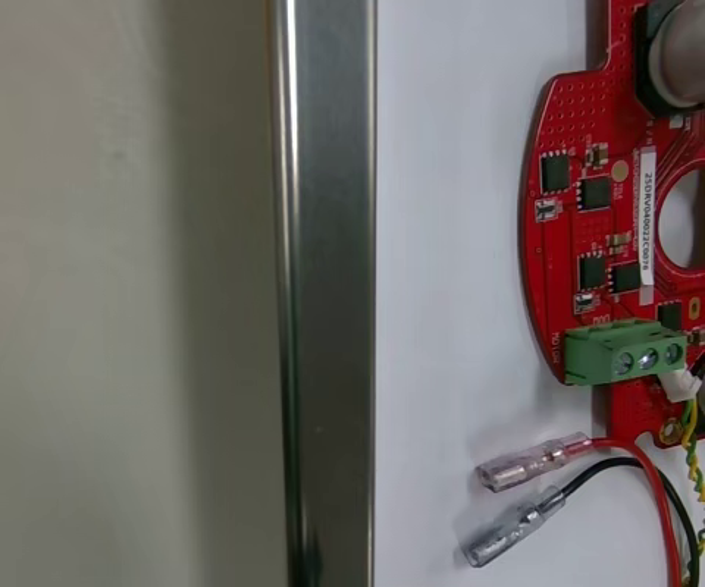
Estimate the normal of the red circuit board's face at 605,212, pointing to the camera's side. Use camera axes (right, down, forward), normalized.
x=0.37, y=0.01, z=-0.93
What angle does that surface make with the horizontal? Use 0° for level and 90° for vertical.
2 deg
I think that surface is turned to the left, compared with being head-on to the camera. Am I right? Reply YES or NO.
NO
